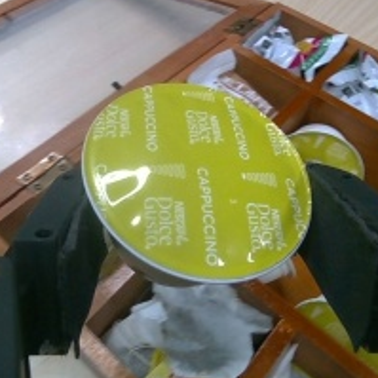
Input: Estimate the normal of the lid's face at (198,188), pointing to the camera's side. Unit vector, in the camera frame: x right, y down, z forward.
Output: x=0.19, y=-0.50, z=-0.84
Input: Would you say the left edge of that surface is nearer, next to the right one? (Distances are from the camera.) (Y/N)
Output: Y
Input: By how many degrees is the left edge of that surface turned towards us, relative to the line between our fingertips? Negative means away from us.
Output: 8
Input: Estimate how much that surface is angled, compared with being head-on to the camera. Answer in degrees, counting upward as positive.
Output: 31
